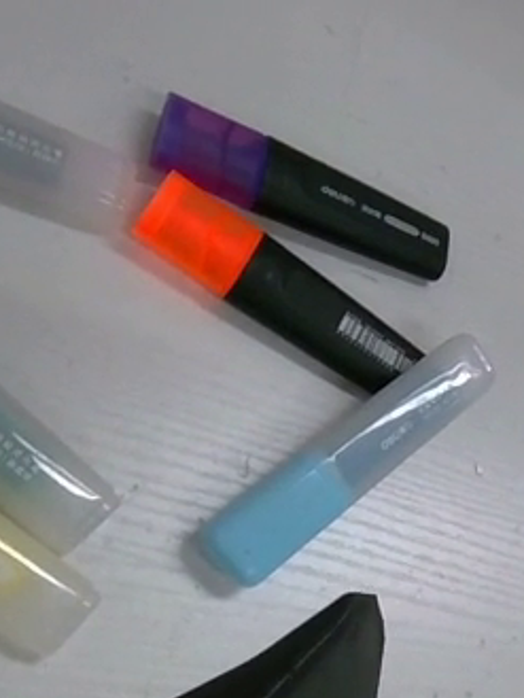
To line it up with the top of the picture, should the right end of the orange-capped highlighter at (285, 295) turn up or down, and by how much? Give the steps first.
Ends: right (405, 380); left (150, 200)
Result: Turn it 35° up.
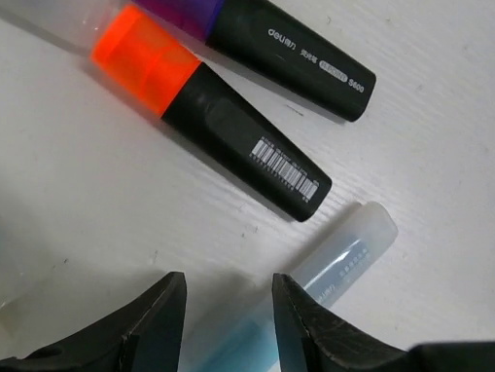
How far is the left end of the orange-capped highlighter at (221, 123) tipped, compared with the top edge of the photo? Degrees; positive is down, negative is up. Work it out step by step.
Ends: left (106, 29); right (320, 204)
Result: -39
